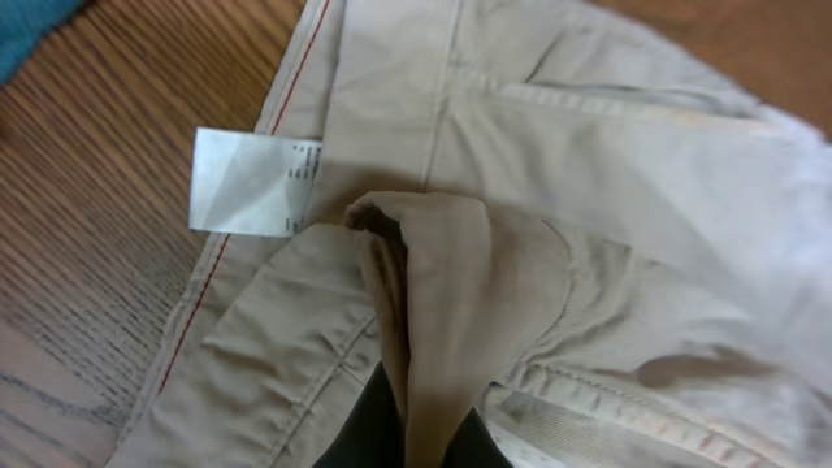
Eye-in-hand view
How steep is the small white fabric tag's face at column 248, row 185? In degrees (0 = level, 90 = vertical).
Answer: 0°.
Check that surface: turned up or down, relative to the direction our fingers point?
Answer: Up.
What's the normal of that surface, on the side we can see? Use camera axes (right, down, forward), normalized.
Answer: (0.22, 0.14, -0.96)
